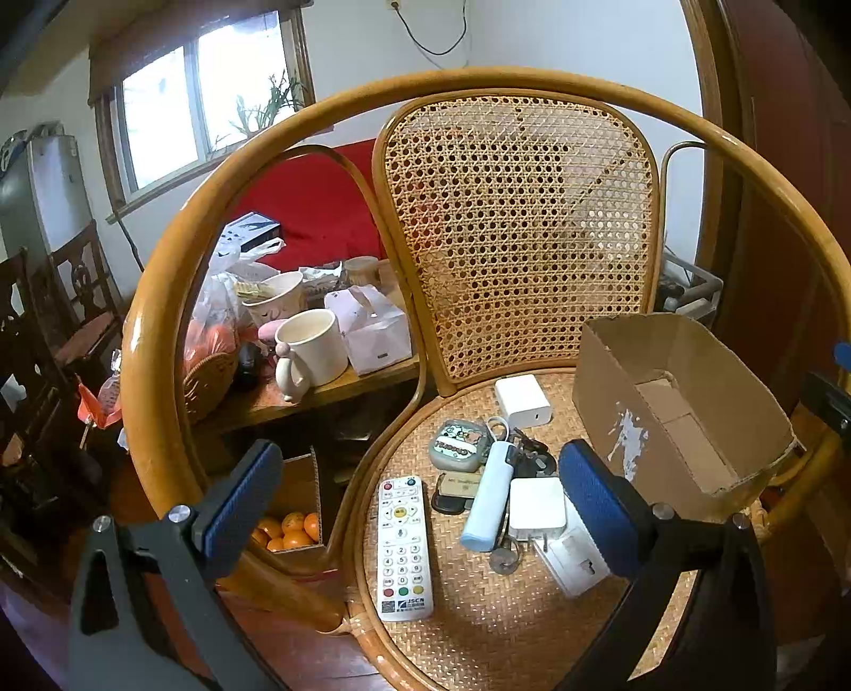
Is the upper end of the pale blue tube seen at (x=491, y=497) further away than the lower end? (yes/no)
yes
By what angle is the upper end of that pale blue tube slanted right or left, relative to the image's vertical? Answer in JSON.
{"direction": "right", "degrees": 16}
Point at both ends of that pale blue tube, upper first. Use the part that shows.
(x=506, y=441) and (x=475, y=551)
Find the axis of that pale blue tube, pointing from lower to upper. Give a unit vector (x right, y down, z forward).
x=0.34, y=-0.53, z=0.77
